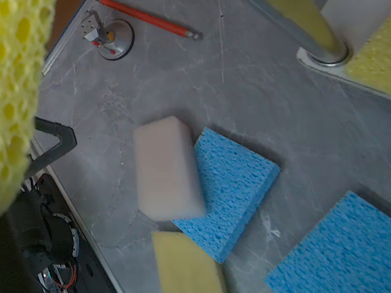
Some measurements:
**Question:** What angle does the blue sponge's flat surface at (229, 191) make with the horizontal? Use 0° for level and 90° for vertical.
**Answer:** 12°

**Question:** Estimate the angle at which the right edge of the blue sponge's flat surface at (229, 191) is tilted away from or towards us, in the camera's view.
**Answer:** towards by 21°

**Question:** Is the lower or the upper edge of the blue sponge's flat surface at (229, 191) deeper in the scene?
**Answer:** upper

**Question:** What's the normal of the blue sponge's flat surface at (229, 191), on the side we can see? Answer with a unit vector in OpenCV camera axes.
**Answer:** [-0.40, -0.33, -0.85]

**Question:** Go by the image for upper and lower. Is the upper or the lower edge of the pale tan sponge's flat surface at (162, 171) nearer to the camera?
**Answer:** lower

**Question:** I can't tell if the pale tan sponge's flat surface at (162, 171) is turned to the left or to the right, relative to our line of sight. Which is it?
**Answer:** left

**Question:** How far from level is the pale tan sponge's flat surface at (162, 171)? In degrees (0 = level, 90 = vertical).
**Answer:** 17°

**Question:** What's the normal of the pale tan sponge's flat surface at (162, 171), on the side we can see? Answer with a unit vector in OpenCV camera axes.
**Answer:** [-0.50, -0.37, -0.78]

